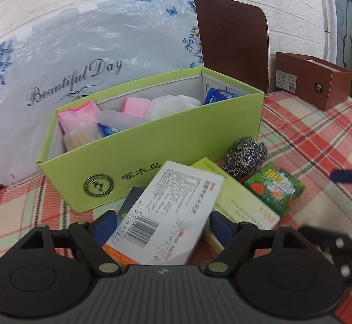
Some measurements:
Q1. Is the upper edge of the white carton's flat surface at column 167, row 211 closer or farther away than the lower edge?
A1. farther away

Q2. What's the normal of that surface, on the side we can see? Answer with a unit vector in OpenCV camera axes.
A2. [-0.04, -0.75, -0.66]

